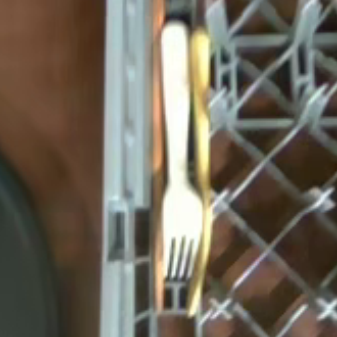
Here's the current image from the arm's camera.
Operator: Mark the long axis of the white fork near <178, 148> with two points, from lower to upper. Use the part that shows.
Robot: <184, 280> and <171, 21>
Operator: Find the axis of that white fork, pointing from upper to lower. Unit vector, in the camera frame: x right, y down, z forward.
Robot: (0.05, 0.98, -0.17)
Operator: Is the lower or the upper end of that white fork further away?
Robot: the upper end
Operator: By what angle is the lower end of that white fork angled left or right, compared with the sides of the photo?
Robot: 3° right
